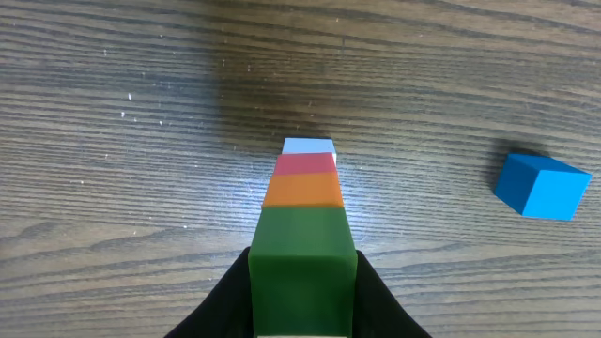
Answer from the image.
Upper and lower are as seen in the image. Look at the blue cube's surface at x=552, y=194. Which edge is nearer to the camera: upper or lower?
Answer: upper
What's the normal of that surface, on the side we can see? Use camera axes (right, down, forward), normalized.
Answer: [-0.05, 0.34, -0.94]
